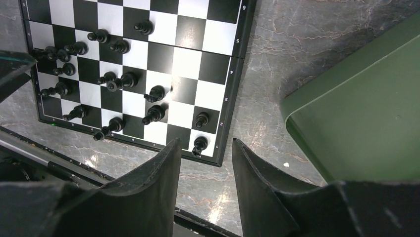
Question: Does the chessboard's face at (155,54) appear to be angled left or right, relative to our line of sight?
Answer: Left

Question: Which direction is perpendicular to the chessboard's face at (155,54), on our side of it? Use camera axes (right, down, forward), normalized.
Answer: (-0.19, 0.34, -0.92)

